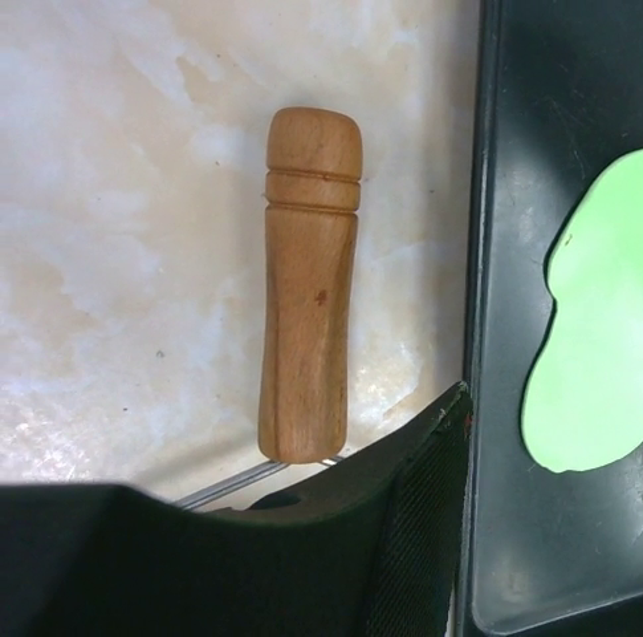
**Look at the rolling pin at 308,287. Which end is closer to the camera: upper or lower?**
upper

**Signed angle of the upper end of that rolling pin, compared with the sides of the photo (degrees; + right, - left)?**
3

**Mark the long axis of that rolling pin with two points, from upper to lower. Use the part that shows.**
318,109 and 298,463

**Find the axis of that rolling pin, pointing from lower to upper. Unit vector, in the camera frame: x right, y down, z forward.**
[0.05, -0.98, -0.18]

